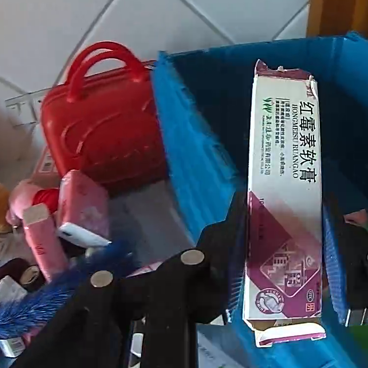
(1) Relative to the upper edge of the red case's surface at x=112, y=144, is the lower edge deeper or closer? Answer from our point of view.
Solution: Deeper.
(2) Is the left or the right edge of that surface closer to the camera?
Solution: Left.
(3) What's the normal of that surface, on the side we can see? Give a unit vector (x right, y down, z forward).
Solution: (0.38, 0.58, -0.72)
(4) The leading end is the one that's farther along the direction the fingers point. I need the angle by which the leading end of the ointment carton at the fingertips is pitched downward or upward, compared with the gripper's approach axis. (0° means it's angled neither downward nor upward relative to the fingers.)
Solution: 51° up.
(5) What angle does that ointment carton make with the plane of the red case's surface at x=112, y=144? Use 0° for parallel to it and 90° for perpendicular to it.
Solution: 41°.
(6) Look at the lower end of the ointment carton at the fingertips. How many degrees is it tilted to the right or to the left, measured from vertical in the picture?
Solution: 1° left.
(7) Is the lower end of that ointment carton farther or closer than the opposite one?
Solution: Closer.
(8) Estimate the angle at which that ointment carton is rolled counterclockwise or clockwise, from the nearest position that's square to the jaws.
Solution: 1° CW.
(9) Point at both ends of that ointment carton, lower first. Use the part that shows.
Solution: x=282, y=348 and x=287, y=61
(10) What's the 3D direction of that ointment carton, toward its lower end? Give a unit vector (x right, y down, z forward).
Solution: (-0.11, 0.98, -0.18)
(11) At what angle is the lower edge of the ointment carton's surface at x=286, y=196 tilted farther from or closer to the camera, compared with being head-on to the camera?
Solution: 9° closer.
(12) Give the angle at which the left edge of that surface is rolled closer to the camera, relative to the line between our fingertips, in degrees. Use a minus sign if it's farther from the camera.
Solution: 8
